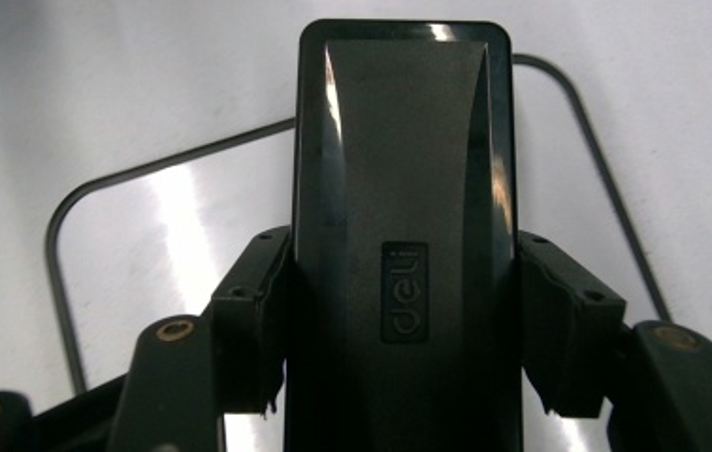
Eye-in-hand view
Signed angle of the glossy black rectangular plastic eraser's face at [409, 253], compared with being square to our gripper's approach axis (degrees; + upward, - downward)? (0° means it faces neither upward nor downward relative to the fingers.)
25
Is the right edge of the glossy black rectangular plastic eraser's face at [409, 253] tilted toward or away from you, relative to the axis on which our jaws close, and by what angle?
3° toward
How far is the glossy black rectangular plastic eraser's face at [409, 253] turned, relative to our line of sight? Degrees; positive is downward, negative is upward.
-3
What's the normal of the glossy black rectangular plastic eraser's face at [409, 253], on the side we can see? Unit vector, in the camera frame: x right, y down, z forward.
x=-0.04, y=-0.11, z=-0.99
